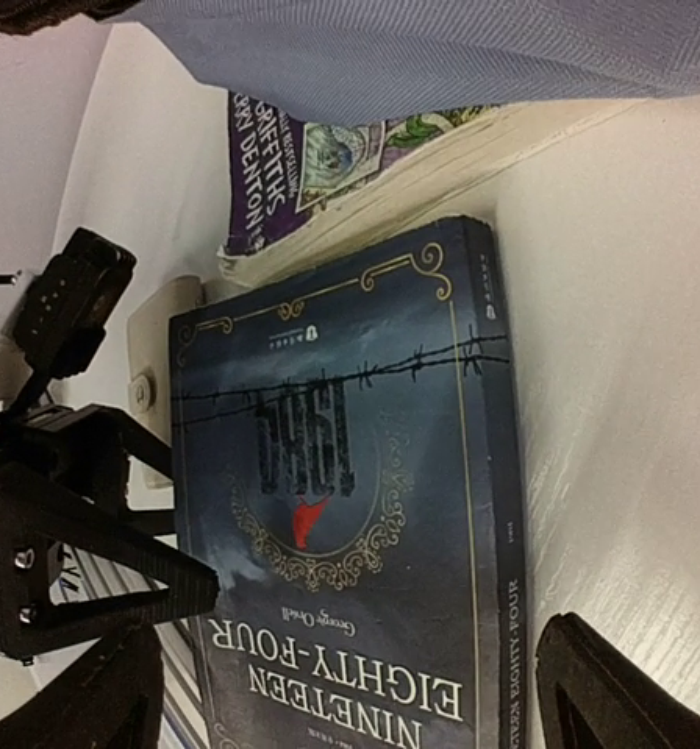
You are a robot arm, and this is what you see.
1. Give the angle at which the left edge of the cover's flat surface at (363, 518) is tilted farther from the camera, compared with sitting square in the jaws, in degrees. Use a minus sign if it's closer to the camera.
41
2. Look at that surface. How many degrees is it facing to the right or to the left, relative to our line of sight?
41 degrees left
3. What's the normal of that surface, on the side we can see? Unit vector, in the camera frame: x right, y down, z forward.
[-0.67, -0.03, -0.74]
